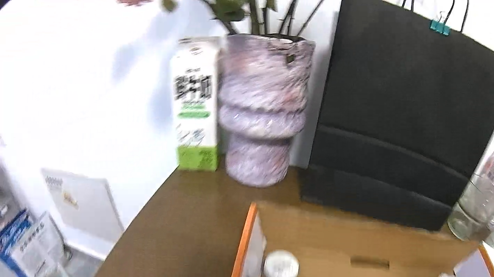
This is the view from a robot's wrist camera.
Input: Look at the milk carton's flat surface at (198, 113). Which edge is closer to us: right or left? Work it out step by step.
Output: Normal (right, down, forward): [-0.11, 0.42, -0.90]
Result: Right.
